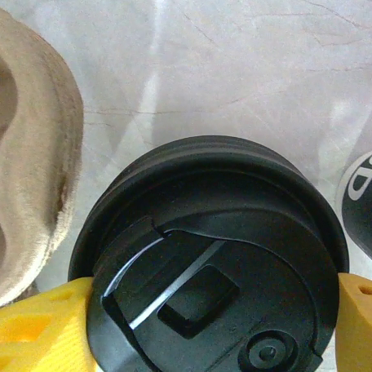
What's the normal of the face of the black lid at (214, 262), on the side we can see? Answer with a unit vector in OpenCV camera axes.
x=0.01, y=0.23, z=-0.97
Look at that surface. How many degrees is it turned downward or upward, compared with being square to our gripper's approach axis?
Up by 14°.
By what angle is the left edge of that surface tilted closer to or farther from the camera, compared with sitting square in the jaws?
Closer by 5°.
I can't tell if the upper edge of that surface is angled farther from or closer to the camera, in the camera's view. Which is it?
Closer.
